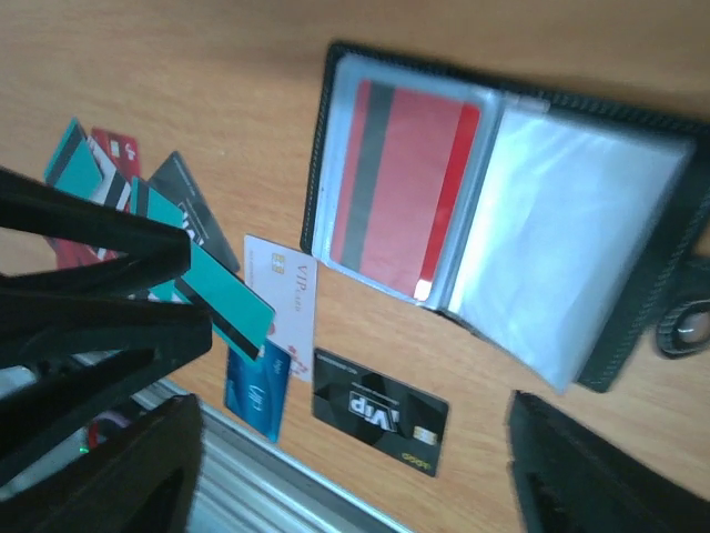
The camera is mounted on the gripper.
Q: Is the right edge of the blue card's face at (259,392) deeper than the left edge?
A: Nope
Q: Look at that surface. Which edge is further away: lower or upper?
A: The lower edge
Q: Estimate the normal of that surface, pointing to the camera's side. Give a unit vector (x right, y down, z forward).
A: x=-0.52, y=0.32, z=-0.79
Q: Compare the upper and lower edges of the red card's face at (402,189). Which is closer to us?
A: The upper edge
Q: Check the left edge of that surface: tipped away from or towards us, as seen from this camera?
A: Away from us
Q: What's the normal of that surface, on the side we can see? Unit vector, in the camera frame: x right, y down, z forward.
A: x=-0.52, y=0.31, z=-0.80
